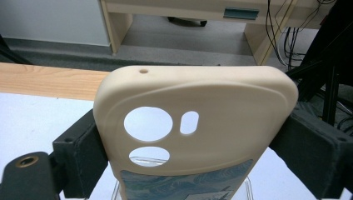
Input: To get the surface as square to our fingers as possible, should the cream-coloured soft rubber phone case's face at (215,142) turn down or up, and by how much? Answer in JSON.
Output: {"turn": "up", "degrees": 14}
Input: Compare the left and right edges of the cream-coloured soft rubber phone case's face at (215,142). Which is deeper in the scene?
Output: The right edge
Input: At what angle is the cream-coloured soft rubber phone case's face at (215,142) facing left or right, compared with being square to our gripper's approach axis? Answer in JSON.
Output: {"direction": "right", "degrees": 6}
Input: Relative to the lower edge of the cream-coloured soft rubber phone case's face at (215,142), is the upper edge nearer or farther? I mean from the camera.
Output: Nearer
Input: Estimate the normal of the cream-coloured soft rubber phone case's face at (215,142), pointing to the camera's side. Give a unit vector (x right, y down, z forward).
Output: (0.10, 0.53, -0.84)
